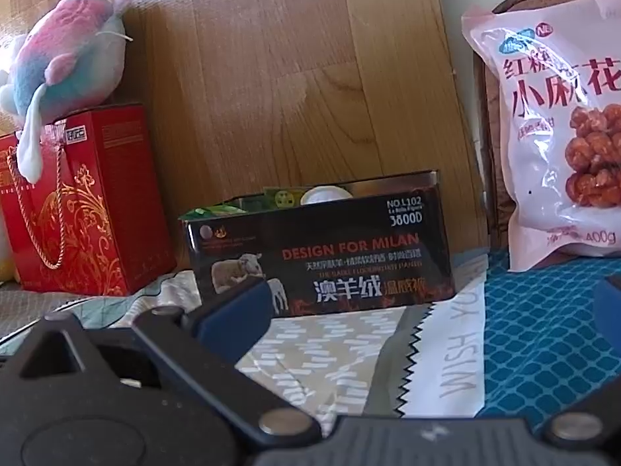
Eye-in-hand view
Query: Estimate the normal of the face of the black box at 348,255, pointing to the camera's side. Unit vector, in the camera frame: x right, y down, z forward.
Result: [-0.23, 0.23, -0.95]
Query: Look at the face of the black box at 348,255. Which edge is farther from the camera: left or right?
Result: Left.
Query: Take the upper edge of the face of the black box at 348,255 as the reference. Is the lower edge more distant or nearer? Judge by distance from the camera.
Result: More distant.
